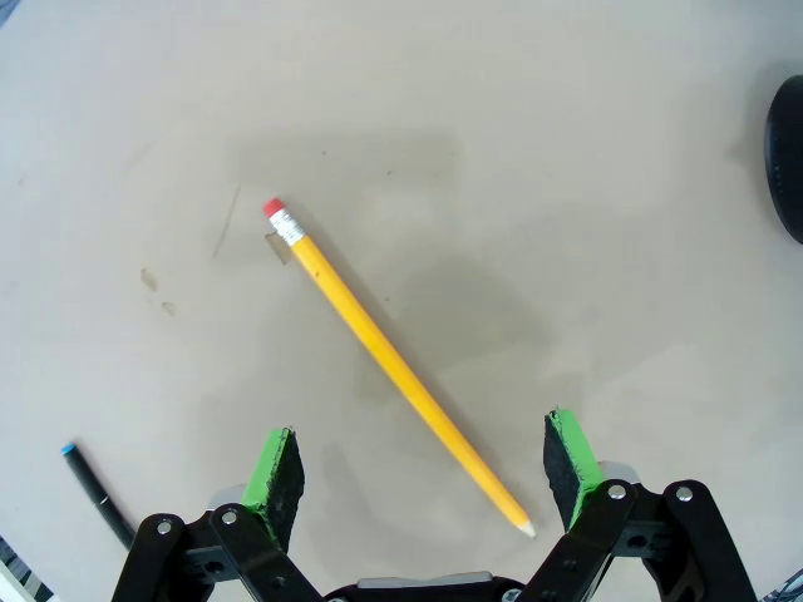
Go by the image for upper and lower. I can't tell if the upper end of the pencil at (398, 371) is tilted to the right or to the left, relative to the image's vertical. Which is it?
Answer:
Left
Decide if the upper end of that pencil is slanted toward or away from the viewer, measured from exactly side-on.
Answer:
Toward
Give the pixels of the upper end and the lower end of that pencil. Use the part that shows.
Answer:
(267, 202) and (533, 536)
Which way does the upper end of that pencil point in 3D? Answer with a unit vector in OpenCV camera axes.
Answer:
[-0.59, -0.78, -0.18]
